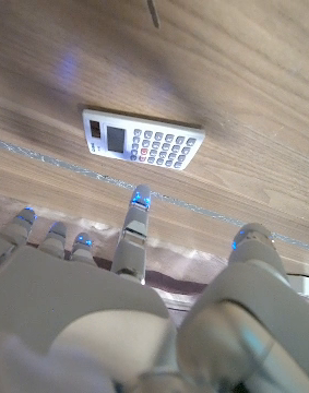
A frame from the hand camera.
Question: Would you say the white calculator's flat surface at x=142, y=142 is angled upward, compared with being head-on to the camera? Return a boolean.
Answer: false

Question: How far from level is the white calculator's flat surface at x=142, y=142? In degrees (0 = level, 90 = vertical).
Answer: 2°

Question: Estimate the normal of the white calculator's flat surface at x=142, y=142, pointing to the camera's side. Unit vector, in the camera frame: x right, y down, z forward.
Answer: x=-0.14, y=0.93, z=-0.35

